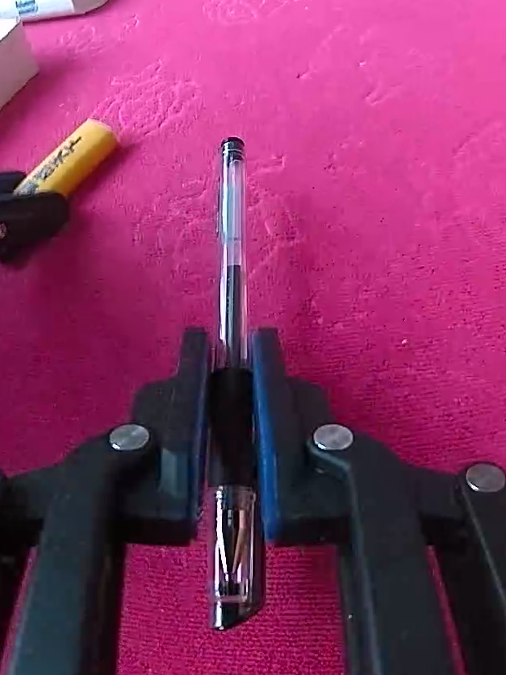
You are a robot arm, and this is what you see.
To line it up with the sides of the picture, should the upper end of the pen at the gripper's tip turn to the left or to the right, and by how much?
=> Turn it right by 1 degree.
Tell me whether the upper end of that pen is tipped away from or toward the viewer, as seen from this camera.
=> Away.
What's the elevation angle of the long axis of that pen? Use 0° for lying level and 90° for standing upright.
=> 0 degrees.
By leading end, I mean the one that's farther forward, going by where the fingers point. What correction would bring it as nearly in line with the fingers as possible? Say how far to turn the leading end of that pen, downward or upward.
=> Turn it down by 34 degrees.
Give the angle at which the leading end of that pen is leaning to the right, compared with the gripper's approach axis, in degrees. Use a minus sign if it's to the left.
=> 0
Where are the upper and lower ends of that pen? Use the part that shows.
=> (230, 138) and (235, 630)
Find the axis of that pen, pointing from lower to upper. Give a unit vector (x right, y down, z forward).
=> (-0.03, -0.89, 0.45)
